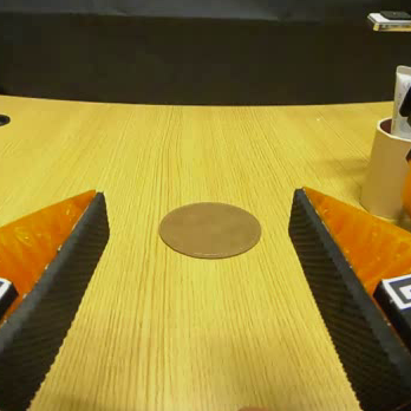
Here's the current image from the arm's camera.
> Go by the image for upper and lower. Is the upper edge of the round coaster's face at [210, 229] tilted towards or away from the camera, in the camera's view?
away
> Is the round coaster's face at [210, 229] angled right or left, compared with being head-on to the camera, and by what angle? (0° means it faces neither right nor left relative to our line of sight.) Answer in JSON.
{"direction": "right", "degrees": 5}
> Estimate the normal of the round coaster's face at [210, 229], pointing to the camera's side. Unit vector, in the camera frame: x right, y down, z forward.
x=0.05, y=-0.80, z=-0.60
